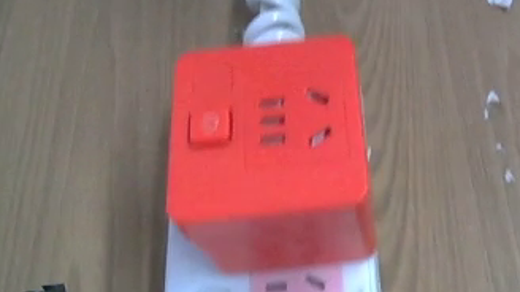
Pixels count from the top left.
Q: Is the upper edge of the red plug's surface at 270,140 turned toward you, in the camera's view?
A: no
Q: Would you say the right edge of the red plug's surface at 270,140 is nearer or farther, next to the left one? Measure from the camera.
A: nearer
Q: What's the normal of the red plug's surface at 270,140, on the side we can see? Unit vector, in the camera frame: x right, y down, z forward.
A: (-0.20, -0.43, -0.88)
